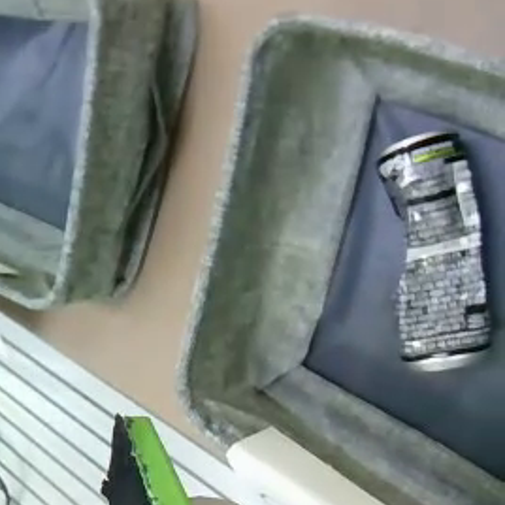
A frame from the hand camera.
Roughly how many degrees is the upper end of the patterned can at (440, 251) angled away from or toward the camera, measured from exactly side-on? toward the camera by 3 deg
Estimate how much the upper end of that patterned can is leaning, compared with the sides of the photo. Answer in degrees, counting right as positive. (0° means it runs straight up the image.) -6
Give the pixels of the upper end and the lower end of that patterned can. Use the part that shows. (423, 134) and (447, 369)
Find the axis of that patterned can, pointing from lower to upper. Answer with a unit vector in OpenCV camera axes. x=-0.12, y=-0.99, z=-0.02
